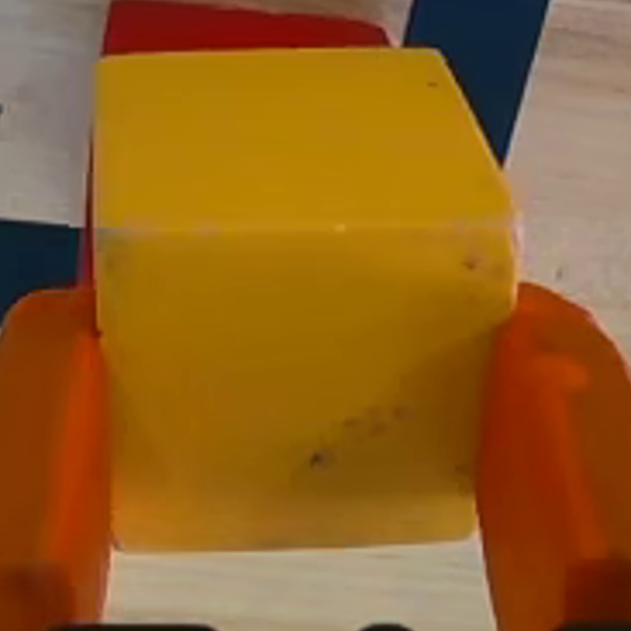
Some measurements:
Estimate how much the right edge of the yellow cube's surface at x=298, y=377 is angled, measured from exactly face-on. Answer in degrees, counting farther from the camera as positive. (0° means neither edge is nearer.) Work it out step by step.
Normal (right, down, forward): [0.09, 0.55, -0.83]
Result: 5

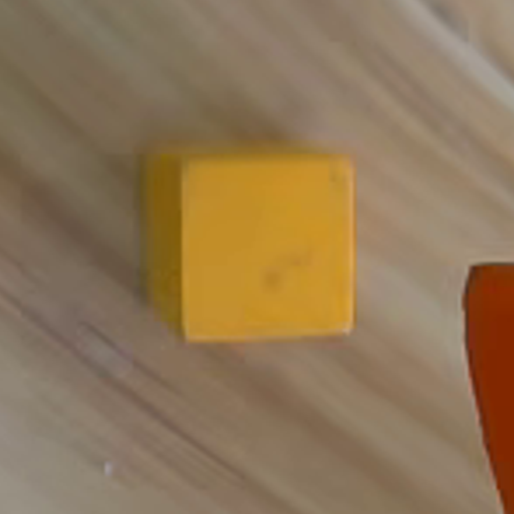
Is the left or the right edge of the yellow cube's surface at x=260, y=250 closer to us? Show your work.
Normal (right, down, forward): [0.30, 0.14, -0.94]
Result: The left edge.

